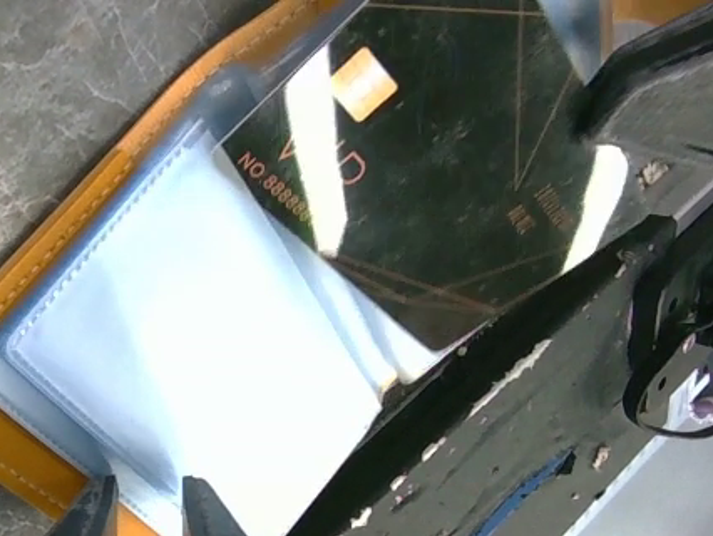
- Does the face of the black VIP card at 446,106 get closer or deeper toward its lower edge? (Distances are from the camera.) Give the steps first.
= Normal (right, down, forward): (0.41, 0.47, -0.78)
Result: Deeper
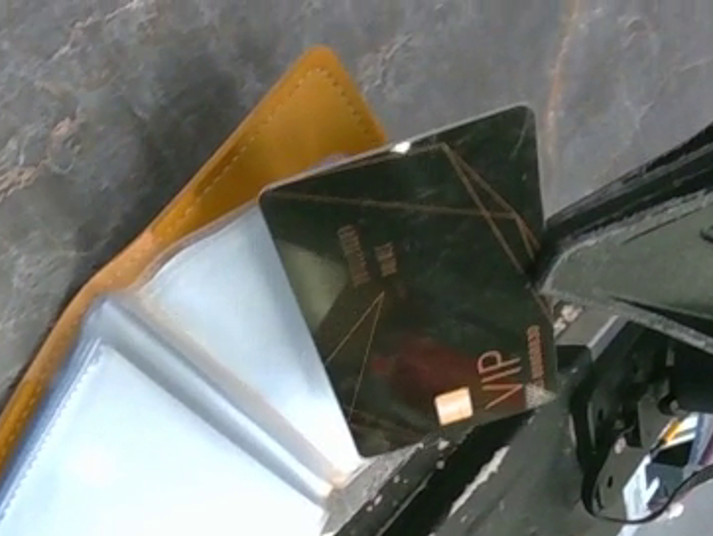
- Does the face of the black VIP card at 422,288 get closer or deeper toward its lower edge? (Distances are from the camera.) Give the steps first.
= Normal (right, down, forward): (0.16, 0.51, -0.84)
Result: Deeper
